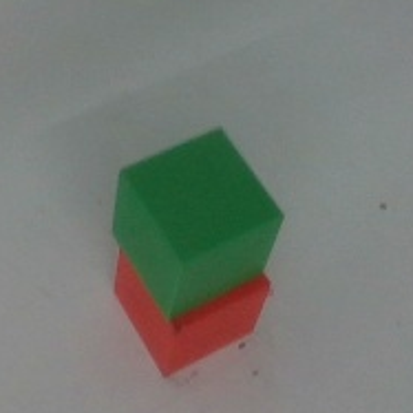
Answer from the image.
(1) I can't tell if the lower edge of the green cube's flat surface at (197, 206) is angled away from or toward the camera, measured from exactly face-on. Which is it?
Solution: Toward.
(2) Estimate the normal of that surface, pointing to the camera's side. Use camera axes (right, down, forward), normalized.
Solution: [0.08, -0.51, -0.85]
